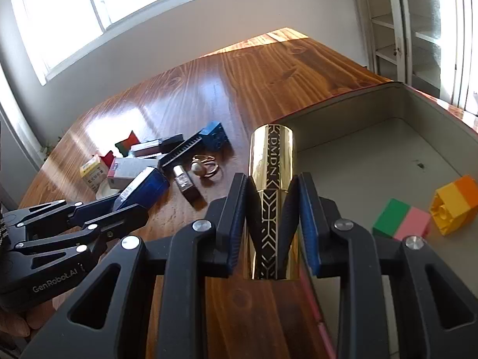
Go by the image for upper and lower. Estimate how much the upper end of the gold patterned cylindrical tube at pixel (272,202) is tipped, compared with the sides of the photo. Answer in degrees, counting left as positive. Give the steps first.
Ends: upper (275,124); lower (269,279)
Result: -2
